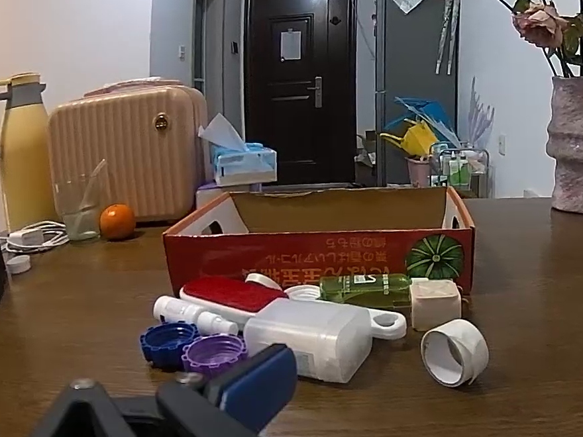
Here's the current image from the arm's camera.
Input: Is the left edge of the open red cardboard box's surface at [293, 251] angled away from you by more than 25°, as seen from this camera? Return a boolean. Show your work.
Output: Normal (right, down, forward): (-0.24, 0.25, -0.94)
Result: false
